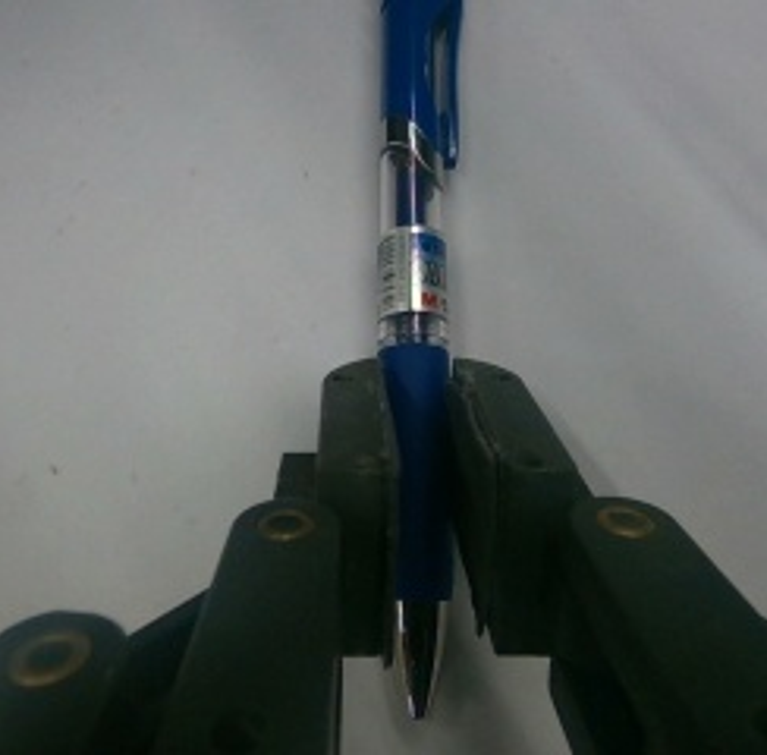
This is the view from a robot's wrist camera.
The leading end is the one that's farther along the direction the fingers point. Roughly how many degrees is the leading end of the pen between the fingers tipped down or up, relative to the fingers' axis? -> up by 58 degrees
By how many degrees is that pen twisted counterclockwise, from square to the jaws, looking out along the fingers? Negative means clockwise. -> 1
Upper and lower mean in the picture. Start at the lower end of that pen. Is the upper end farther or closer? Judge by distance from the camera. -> farther
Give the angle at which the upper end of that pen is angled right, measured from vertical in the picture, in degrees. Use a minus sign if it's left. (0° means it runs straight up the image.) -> -2
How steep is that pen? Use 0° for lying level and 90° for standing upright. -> 3 degrees
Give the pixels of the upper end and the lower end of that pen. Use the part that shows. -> (x=407, y=0) and (x=426, y=719)
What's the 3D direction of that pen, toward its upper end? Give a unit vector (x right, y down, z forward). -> x=-0.01, y=-0.97, z=0.24
